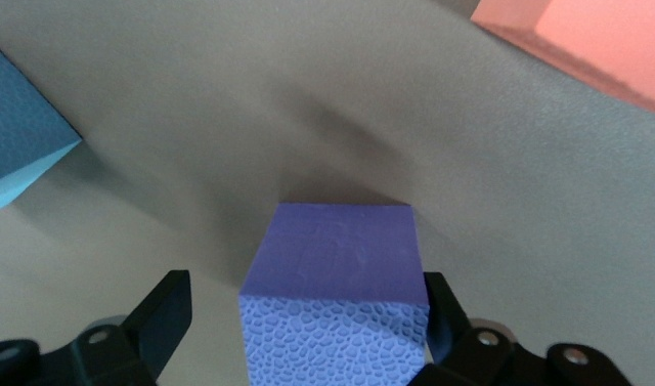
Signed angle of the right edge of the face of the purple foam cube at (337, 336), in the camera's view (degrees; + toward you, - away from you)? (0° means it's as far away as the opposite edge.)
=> 5
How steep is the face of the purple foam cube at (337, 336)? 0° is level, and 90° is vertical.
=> 3°
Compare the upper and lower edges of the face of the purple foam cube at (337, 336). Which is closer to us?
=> upper
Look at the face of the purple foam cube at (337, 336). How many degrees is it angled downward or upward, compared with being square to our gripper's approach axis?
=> down by 13°
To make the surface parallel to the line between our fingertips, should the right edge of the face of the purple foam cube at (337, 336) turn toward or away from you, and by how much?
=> turn it away from me by 4°
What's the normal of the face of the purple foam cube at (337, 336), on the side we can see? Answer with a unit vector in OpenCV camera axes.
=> (-0.08, 0.42, -0.90)
